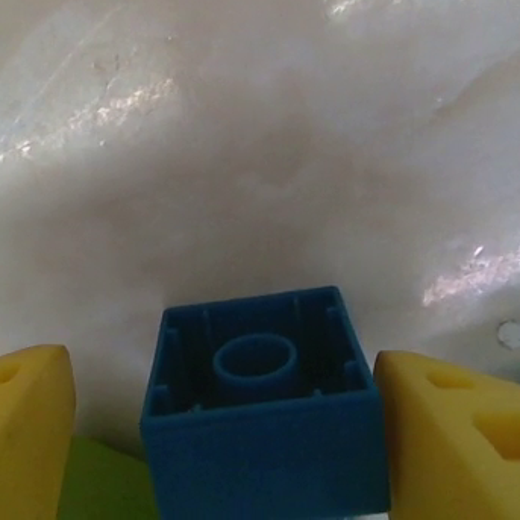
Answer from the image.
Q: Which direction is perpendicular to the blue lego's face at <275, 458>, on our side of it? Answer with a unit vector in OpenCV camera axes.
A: x=0.05, y=0.35, z=-0.93
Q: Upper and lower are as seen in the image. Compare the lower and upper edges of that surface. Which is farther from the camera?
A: lower
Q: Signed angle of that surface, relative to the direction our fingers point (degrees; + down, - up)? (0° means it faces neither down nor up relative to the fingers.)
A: -15
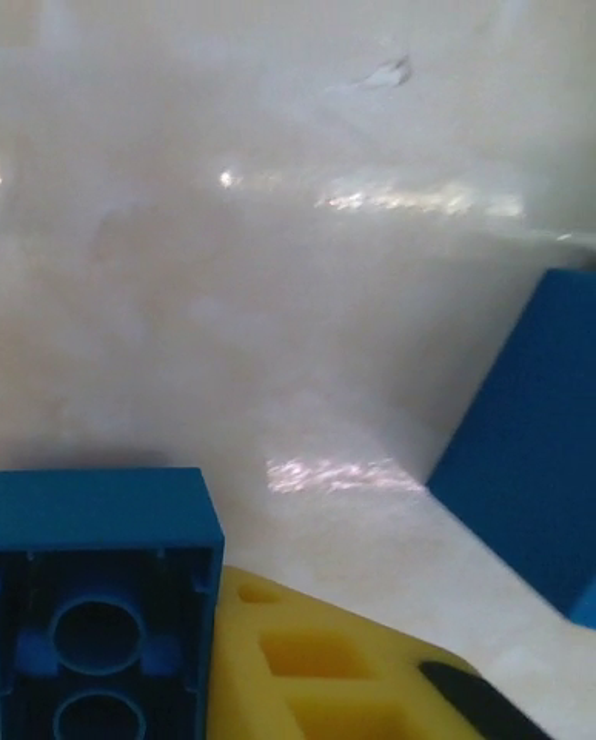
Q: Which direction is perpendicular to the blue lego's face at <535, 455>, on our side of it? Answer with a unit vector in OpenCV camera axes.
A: x=-0.87, y=-0.30, z=-0.39
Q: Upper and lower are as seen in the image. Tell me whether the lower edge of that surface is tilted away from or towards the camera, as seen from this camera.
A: towards
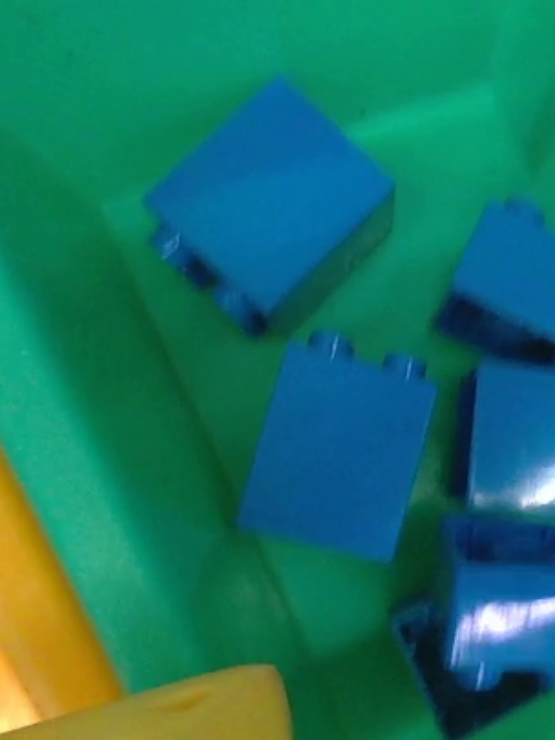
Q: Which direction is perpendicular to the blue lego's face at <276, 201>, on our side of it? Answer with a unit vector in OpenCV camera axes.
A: x=-0.12, y=-0.06, z=-0.99
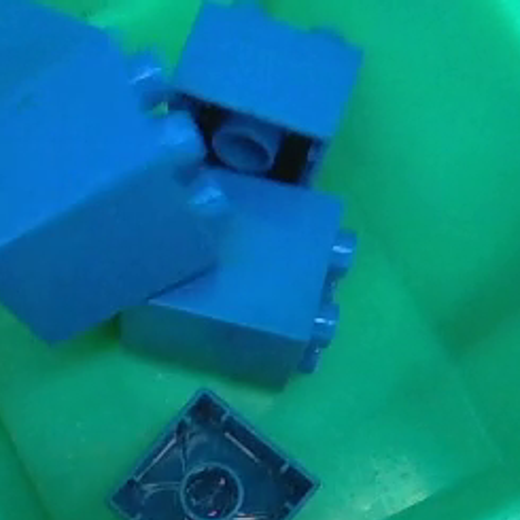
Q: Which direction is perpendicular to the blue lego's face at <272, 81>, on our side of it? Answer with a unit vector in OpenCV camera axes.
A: x=0.14, y=-0.27, z=-0.95
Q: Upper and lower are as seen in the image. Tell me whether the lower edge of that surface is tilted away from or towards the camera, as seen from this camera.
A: towards
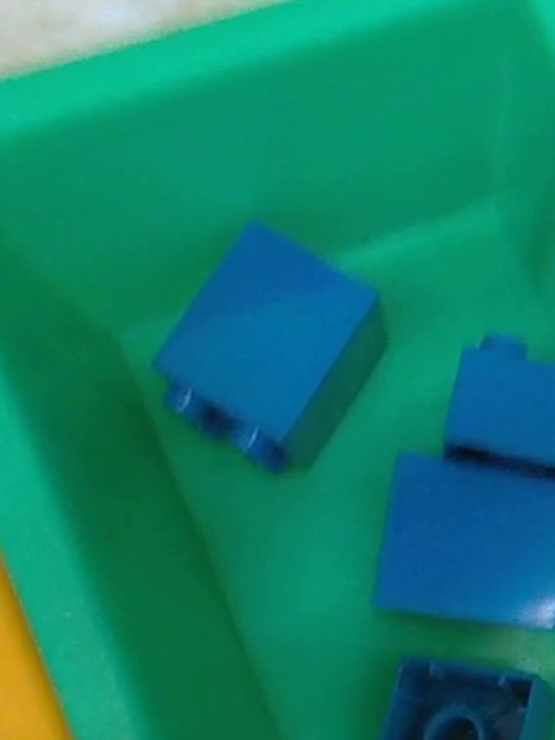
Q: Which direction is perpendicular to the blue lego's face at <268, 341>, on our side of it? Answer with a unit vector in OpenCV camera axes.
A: x=-0.19, y=-0.27, z=-0.94
